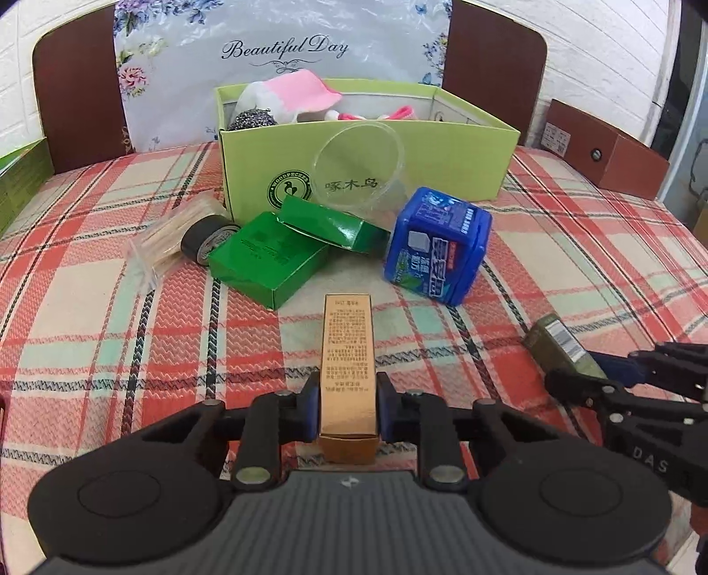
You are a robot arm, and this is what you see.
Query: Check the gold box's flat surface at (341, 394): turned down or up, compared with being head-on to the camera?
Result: Up
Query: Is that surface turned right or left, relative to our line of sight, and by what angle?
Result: 4° left
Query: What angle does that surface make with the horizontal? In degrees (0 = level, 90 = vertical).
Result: 8°
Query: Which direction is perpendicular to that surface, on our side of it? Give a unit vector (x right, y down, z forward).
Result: x=-0.03, y=-0.67, z=-0.74
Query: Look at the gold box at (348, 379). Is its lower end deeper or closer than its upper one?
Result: Closer
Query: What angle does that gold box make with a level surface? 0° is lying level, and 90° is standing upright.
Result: 1°
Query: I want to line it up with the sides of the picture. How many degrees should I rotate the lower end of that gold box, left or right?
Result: 0°
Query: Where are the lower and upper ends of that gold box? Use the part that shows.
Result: (348, 464) and (349, 293)
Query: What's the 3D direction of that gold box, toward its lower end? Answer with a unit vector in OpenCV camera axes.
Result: x=0.00, y=0.73, z=-0.68
